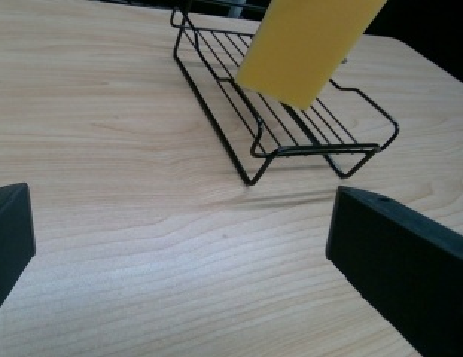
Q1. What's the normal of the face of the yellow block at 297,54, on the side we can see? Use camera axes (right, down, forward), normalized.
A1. (-0.10, 0.66, -0.75)

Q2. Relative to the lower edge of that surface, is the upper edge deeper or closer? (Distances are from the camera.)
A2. Closer.

